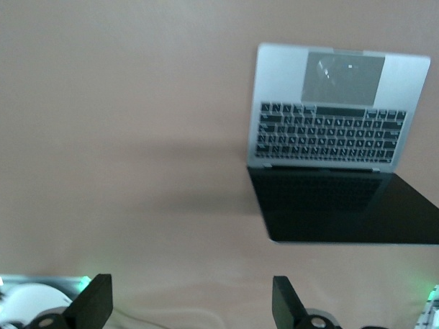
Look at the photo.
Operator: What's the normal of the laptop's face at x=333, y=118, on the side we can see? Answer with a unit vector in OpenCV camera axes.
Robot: x=0.10, y=0.33, z=-0.94
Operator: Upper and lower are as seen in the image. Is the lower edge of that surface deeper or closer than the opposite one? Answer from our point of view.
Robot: deeper
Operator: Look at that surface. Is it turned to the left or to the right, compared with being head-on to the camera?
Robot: right
